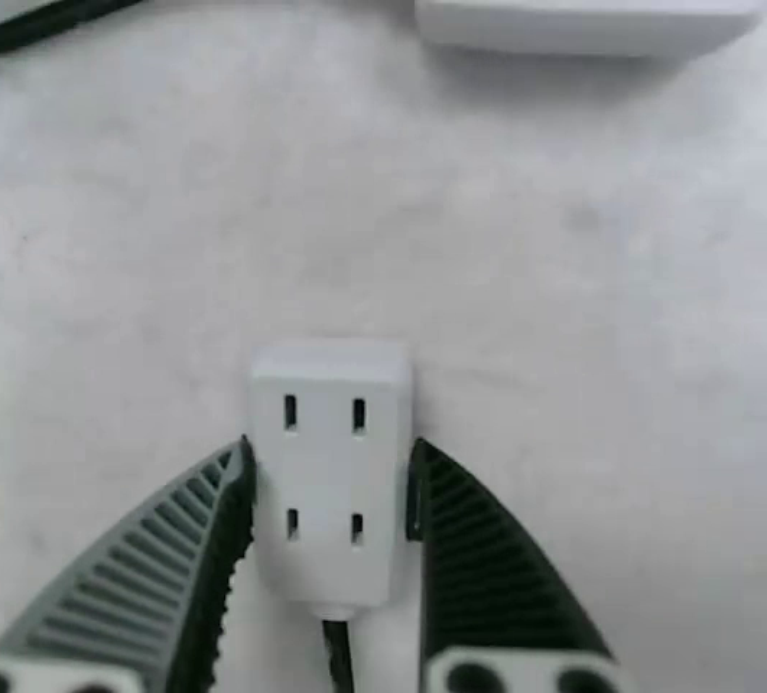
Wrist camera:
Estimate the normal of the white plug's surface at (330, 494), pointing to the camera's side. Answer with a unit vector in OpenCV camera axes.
[0.04, 0.29, -0.96]
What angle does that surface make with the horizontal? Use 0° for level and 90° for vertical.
1°
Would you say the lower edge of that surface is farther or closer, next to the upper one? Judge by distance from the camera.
Farther
